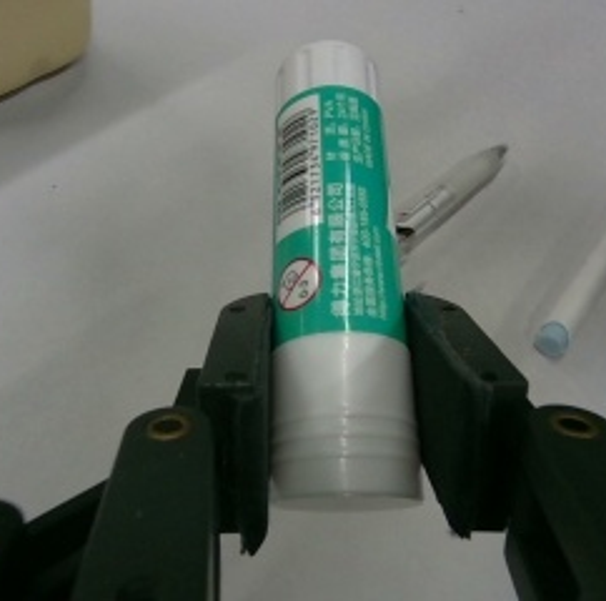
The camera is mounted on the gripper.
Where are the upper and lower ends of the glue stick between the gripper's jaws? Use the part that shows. (x=326, y=41) and (x=352, y=508)
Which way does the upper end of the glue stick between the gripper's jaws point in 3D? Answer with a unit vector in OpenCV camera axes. (-0.02, -0.91, 0.41)
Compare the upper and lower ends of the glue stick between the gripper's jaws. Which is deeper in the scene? Upper.
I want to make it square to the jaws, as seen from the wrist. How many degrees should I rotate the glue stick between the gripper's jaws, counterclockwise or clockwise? Turn it 1° clockwise.
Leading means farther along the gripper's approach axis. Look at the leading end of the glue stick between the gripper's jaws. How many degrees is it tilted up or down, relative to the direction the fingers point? 48° up.
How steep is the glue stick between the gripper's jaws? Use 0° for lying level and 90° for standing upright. 5°.
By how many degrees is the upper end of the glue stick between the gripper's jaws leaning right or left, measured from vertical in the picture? 3° left.
